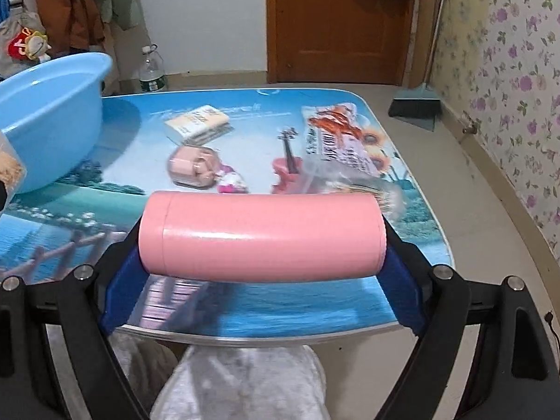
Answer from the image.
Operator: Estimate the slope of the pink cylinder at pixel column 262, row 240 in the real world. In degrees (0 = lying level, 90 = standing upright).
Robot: 2°.
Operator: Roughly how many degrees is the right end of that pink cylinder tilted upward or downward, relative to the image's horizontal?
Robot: Downward by 1°.
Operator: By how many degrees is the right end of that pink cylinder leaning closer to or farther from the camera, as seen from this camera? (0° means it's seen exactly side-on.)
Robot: Farther from the camera by 2°.
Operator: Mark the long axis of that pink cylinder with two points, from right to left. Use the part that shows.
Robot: column 385, row 234 and column 138, row 231
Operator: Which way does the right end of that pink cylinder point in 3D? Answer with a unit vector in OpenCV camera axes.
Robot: (1.00, 0.01, 0.08)
